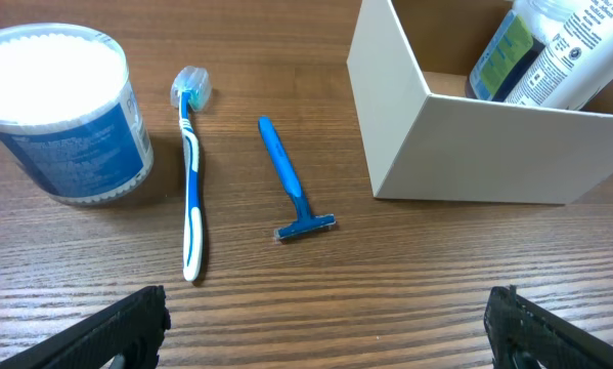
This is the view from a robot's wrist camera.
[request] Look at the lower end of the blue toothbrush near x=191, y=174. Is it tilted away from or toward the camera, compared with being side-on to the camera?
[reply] toward the camera
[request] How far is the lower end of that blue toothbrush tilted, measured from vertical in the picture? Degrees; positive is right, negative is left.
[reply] 3
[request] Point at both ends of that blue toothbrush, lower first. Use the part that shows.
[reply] x=196, y=280 and x=185, y=66
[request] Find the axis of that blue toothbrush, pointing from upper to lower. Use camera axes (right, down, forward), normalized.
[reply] x=0.22, y=0.82, z=-0.53
